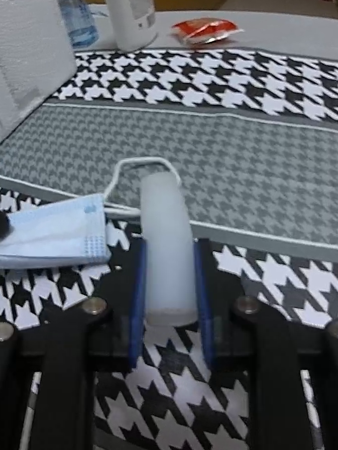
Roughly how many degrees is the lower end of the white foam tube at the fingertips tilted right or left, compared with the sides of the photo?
7° right.
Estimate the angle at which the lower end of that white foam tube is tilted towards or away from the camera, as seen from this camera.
46° towards.
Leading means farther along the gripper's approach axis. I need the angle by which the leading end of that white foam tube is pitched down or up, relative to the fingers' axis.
18° up.
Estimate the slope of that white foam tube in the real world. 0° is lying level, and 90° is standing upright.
11°.
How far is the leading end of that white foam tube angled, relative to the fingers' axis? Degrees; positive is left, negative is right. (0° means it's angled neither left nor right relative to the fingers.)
5
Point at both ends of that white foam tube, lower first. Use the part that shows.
x=177, y=327 and x=158, y=170
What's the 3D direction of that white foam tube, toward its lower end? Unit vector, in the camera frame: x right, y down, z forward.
[0.09, 0.68, -0.73]
